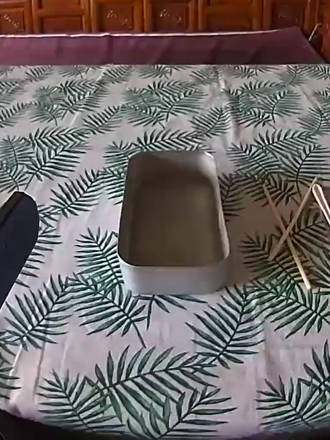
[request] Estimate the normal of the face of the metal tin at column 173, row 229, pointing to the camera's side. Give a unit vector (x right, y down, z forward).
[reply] [-0.02, -0.69, -0.73]
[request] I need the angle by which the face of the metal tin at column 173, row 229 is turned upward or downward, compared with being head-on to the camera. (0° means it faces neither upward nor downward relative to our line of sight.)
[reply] Up by 42°
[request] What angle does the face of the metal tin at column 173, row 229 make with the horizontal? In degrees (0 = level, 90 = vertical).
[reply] 1°
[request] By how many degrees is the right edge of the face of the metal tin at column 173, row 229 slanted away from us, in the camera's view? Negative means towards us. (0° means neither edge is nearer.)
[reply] 0
